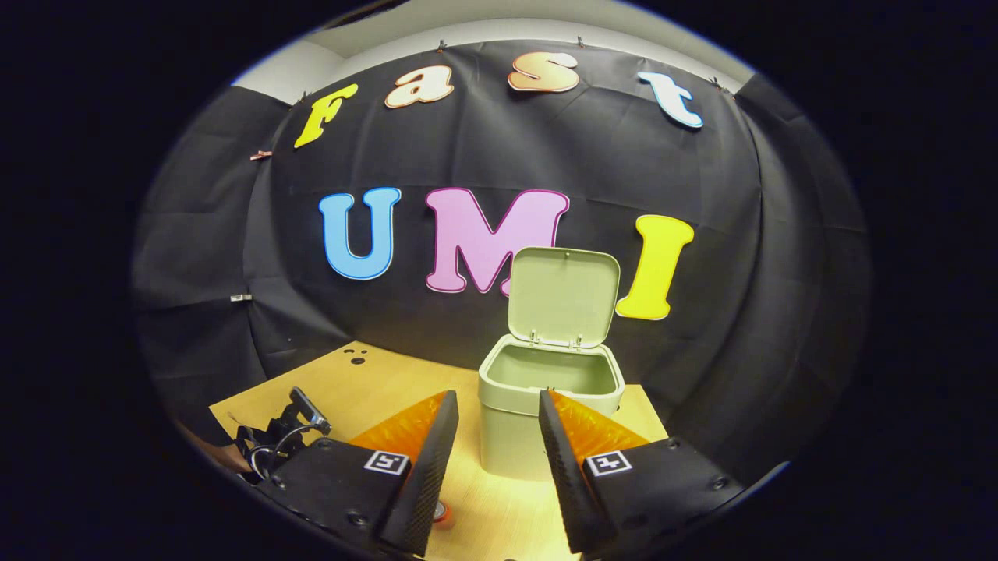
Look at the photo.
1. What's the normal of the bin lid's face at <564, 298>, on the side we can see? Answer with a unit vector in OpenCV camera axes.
x=-0.29, y=0.21, z=-0.93
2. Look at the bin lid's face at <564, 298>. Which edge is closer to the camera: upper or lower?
the upper edge
